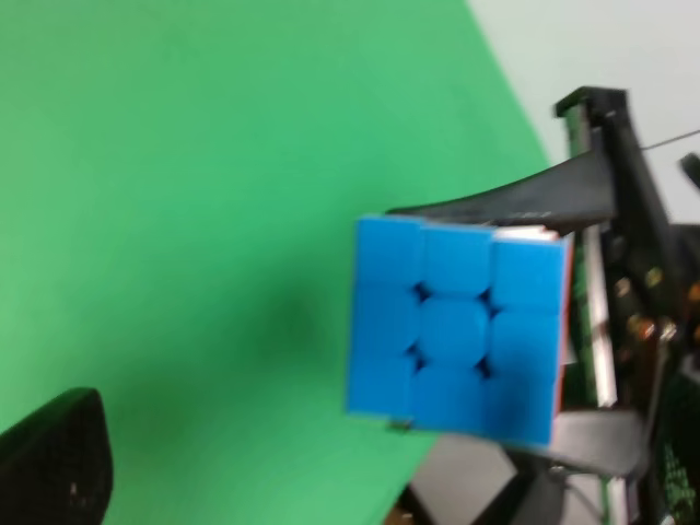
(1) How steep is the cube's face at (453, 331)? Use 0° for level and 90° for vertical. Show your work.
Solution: Normal (right, down, forward): x=-0.19, y=0.06, z=-0.98
Up: x=0.64, y=-0.21, z=-0.74
Result: 54 degrees
